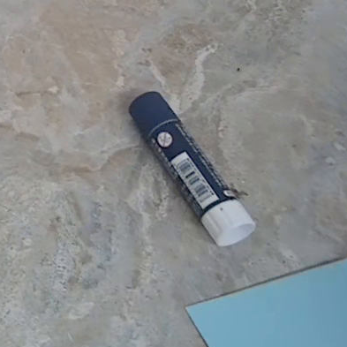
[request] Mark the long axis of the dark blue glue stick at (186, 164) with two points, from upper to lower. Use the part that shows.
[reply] (139, 96) and (239, 241)
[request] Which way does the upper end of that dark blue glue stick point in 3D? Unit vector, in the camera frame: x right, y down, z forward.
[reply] x=-0.49, y=-0.78, z=0.38
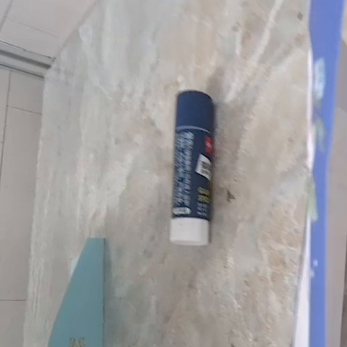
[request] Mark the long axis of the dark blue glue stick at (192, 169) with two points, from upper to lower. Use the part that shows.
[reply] (194, 90) and (191, 245)
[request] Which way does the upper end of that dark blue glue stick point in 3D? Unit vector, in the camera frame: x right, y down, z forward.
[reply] x=0.04, y=-0.97, z=0.25
